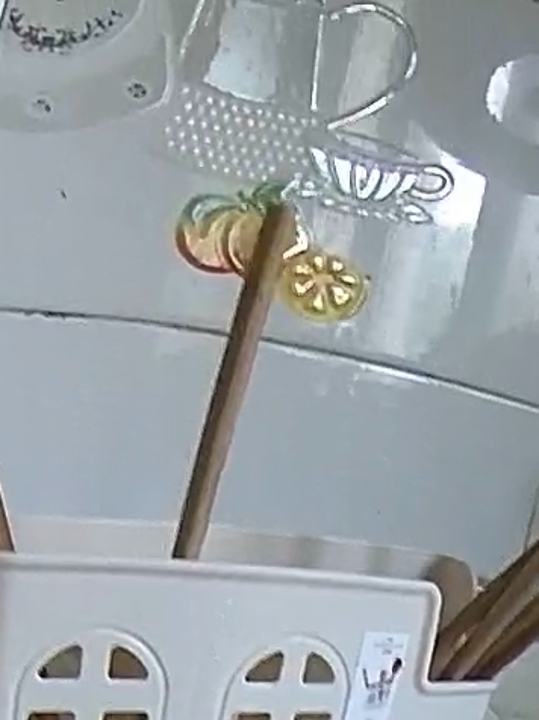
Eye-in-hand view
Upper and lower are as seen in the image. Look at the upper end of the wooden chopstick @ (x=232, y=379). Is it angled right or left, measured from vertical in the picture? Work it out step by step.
Ends: upper (x=284, y=203); lower (x=184, y=560)
Result: Right
